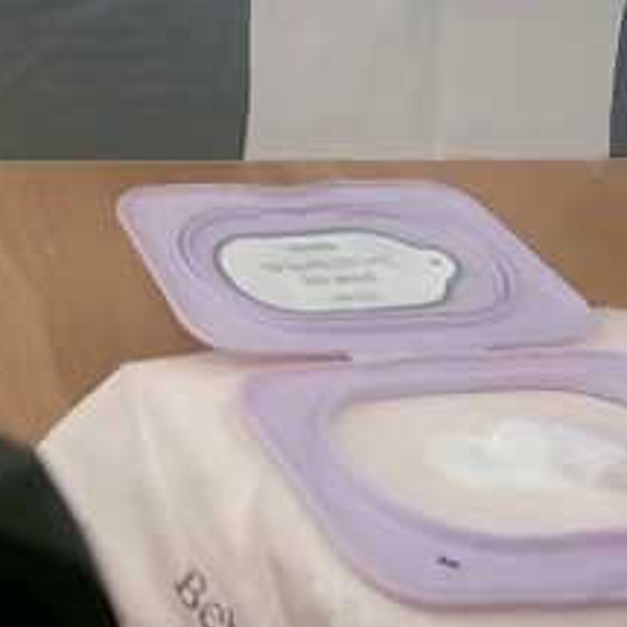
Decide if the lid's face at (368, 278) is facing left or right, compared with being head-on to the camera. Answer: right
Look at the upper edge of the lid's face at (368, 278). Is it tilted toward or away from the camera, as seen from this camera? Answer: away
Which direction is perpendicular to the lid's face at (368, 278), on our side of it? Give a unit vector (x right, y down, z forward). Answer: (0.24, -0.78, -0.57)
